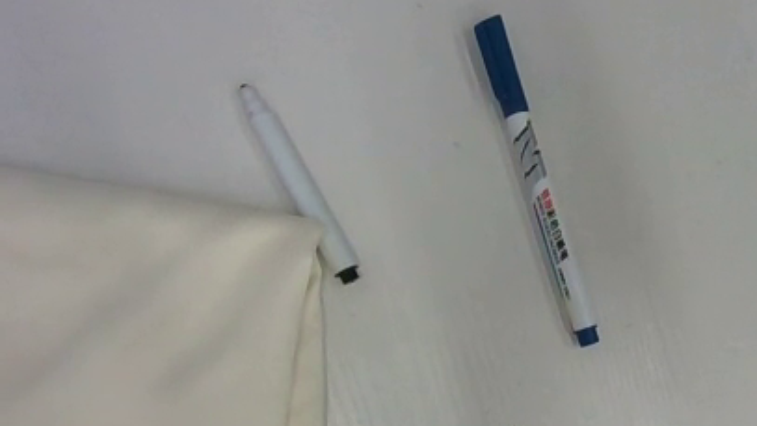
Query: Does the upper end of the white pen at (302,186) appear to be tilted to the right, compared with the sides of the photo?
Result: no
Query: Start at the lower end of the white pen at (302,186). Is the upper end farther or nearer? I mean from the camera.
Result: farther
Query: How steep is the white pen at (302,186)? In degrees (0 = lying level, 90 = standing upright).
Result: 1°
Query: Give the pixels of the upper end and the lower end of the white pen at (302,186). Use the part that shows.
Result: (243,84) and (356,279)
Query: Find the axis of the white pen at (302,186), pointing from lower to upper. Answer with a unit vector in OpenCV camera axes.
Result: (-0.47, -0.86, 0.20)
